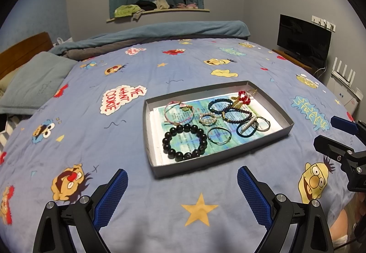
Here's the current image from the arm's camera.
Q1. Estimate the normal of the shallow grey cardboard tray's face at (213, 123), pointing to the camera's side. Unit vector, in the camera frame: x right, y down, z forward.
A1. [-0.08, -0.71, -0.70]

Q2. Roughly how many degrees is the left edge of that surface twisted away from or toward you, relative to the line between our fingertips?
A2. away by 5 deg

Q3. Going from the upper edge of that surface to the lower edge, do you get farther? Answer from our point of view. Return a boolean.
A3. false

